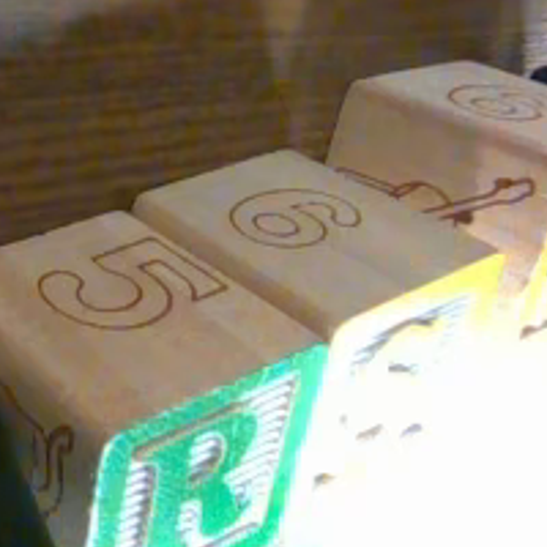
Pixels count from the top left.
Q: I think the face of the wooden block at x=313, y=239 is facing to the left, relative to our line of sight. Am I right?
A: No
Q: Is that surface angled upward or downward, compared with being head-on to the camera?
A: Up
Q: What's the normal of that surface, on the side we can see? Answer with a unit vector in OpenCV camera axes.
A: (0.21, -0.83, -0.52)
